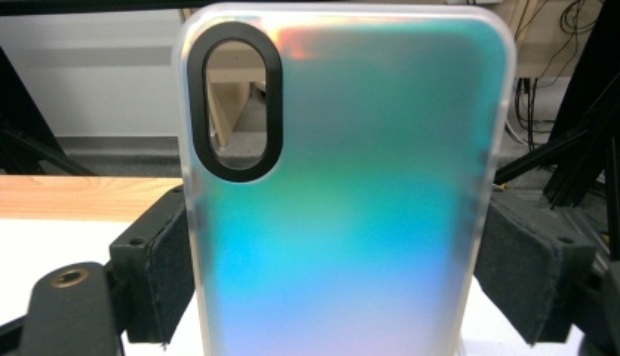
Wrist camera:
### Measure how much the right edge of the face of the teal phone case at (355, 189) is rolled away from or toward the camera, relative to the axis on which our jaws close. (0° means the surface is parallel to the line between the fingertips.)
away by 1°

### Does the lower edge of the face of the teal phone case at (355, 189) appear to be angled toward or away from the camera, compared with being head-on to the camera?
away

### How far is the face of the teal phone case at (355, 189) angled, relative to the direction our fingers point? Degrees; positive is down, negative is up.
1

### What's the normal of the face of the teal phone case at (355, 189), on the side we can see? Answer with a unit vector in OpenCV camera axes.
x=0.04, y=0.33, z=-0.94

